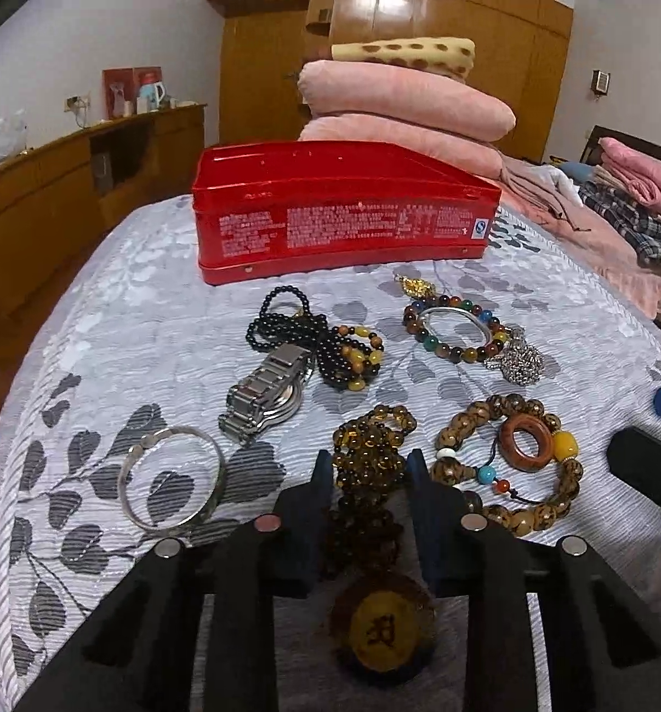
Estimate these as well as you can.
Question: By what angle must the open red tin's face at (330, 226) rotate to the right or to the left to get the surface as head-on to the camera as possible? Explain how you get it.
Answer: Normal (right, down, forward): (0.32, 0.65, -0.69)
Result: turn it left by 19 deg

